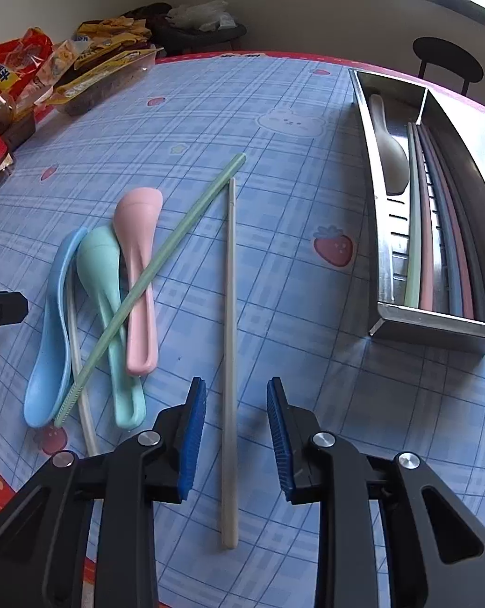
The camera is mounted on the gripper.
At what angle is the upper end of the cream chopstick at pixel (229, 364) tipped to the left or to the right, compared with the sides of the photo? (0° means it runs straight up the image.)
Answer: 0 degrees
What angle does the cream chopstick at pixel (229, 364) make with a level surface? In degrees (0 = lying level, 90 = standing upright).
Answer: 0 degrees
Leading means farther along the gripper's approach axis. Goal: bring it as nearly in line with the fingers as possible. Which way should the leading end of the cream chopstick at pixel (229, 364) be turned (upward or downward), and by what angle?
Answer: turn it downward by 52 degrees
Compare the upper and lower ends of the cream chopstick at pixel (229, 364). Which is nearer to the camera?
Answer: the lower end
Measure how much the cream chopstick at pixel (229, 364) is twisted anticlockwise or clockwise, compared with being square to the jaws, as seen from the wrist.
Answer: 0 degrees
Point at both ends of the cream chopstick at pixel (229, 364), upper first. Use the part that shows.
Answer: (231, 177) and (229, 548)
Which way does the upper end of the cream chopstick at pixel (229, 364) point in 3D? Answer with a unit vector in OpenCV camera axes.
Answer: x=-0.01, y=-0.91, z=0.42
